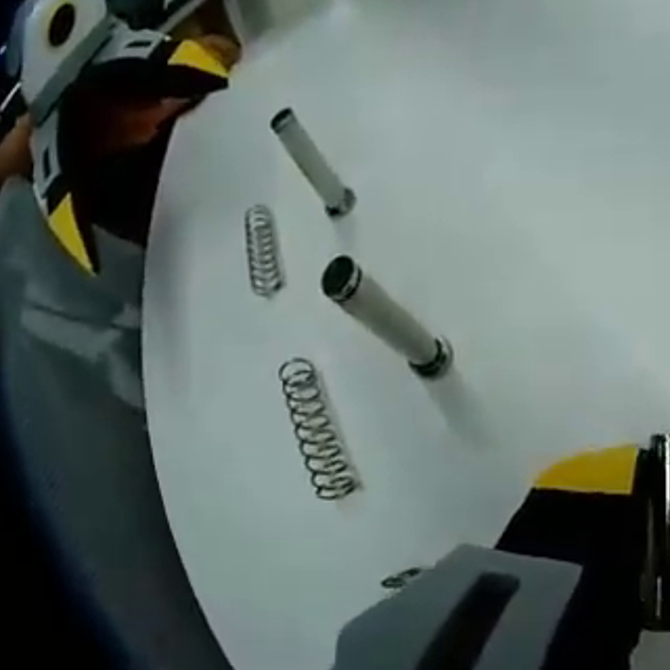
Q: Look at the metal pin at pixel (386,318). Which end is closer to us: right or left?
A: Left.
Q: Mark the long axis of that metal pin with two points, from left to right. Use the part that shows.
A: (328,265) and (447,368)
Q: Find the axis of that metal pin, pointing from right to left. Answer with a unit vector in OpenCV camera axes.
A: [-0.58, -0.37, -0.73]
